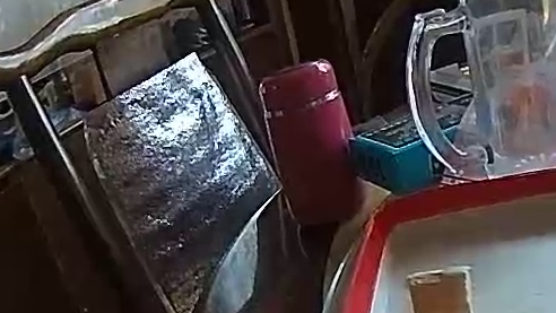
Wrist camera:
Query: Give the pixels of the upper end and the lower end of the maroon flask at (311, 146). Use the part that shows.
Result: (294, 65) and (331, 225)
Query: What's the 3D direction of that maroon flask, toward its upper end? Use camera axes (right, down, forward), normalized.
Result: x=-0.27, y=-0.95, z=-0.12
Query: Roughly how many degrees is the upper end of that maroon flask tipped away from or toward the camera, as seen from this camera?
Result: toward the camera by 7 degrees
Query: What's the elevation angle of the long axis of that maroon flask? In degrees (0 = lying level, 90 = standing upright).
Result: 81 degrees
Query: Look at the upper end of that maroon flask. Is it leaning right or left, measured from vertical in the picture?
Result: left
